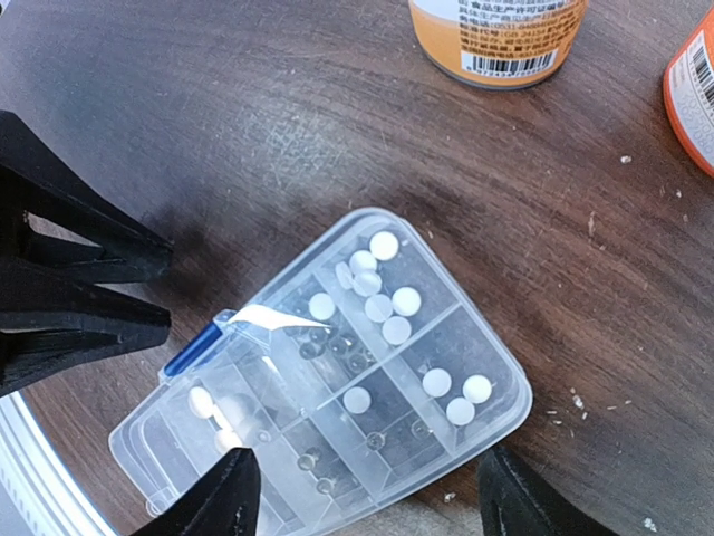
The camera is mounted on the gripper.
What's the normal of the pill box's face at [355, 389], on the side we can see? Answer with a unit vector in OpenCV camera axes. [-0.26, -0.09, -0.96]
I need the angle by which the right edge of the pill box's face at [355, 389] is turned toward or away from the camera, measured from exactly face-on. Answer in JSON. {"direction": "toward", "degrees": 16}
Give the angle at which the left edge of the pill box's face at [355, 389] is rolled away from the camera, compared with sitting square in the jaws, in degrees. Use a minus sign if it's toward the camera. 14
